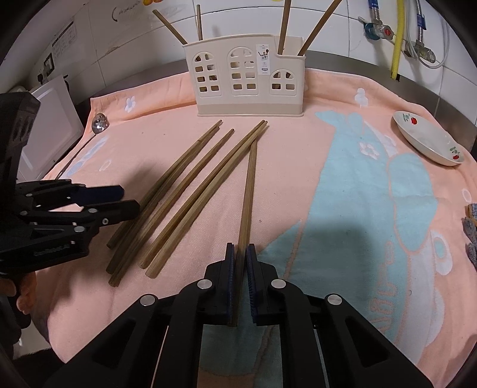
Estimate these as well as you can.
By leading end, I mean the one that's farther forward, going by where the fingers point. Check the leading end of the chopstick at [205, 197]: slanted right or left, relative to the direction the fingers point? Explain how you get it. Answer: Ends: upper [267, 122]; lower [148, 276]
Axis, lower to upper (right, down, forward): [0.44, -0.68, 0.58]
Fingers: [0.00, -0.21, 0.98]
Result: right
